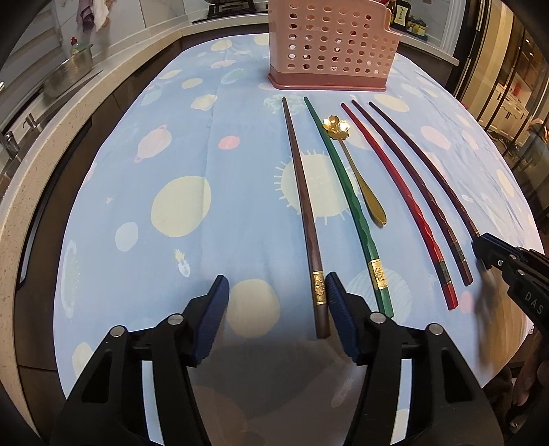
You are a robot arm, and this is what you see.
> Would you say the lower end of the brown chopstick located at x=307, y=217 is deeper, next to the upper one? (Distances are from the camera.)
no
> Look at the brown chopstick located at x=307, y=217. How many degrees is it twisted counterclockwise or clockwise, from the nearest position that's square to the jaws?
CCW by 6 deg
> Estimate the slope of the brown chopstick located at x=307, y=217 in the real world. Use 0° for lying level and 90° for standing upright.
1 deg
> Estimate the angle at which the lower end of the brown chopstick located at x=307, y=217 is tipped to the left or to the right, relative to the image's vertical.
right by 10 deg
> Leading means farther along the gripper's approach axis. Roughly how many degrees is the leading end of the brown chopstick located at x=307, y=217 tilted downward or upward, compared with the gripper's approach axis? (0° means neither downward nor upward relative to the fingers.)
up by 46 deg
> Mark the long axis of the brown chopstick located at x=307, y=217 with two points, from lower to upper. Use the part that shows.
x=324, y=338 and x=283, y=97
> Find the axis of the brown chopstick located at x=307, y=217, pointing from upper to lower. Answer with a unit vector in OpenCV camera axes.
(0.07, 0.88, -0.48)
